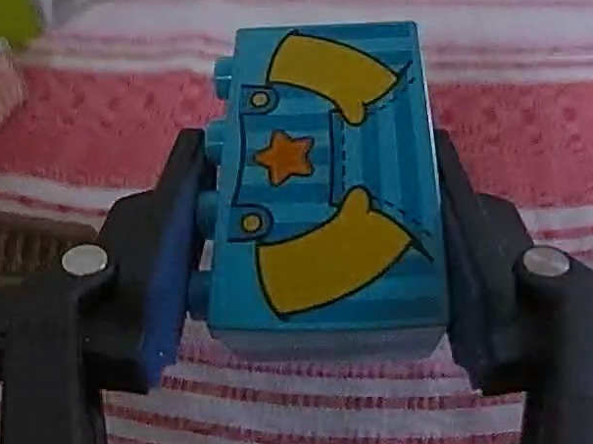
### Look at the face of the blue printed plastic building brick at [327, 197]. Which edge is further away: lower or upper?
Upper

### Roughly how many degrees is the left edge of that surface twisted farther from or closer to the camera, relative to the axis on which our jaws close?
4° farther

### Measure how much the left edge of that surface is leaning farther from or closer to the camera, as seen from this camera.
3° farther

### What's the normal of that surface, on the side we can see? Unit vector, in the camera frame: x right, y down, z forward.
(-0.09, -0.40, -0.91)

